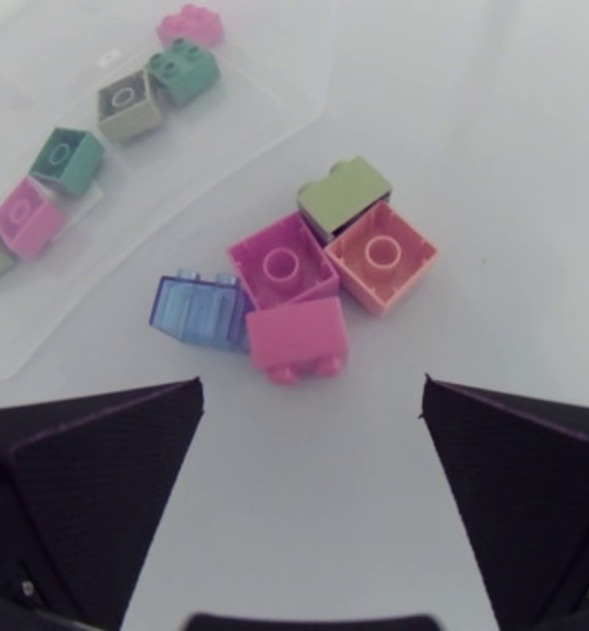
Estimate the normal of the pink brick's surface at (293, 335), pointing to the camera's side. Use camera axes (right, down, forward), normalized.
(-0.09, -0.19, -0.98)
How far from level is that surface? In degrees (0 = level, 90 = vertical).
3 deg.
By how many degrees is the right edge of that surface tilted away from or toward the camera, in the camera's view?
Toward by 6 deg.
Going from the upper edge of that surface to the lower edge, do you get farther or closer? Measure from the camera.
Closer.
